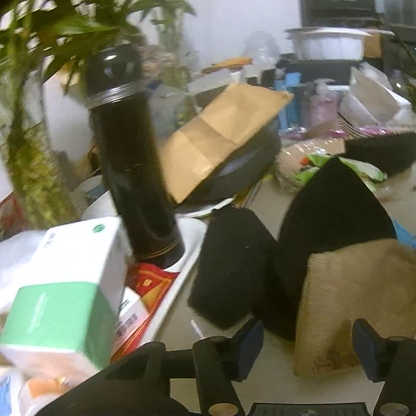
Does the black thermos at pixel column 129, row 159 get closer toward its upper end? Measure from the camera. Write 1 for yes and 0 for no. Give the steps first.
Ends: upper column 111, row 47; lower column 164, row 269
Axis, lower to upper (right, down, forward): x=-0.20, y=-0.88, z=-0.42
Result: 1

